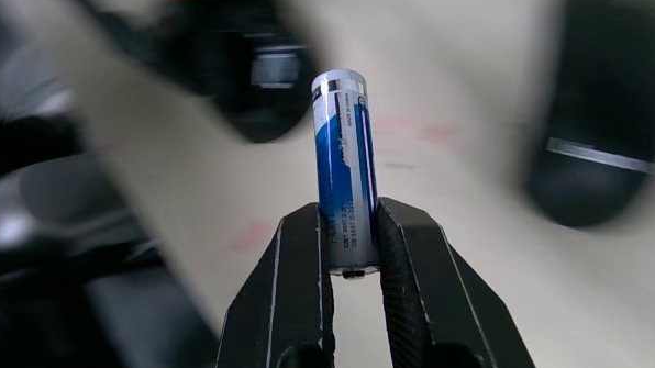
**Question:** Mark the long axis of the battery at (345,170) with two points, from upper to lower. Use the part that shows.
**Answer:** (334,69) and (357,270)

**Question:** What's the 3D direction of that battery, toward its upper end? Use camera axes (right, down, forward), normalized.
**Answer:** x=-0.09, y=-0.93, z=0.36

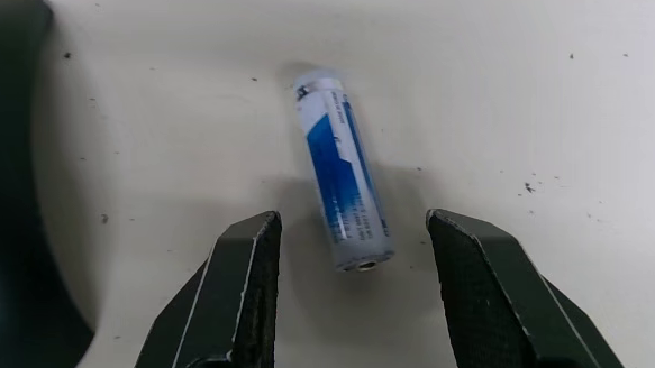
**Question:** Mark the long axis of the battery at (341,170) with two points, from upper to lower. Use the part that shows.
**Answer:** (315,70) and (367,269)

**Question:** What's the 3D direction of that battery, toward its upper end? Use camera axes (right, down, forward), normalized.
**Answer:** x=-0.22, y=-0.91, z=0.35

